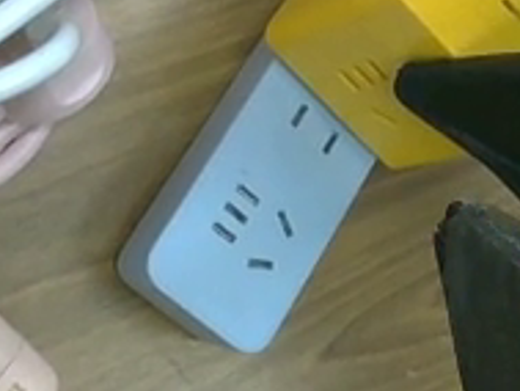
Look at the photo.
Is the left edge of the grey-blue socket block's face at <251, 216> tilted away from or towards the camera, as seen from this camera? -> towards
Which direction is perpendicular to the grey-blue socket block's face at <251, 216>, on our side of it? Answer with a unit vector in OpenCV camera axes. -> (0.48, -0.05, -0.88)
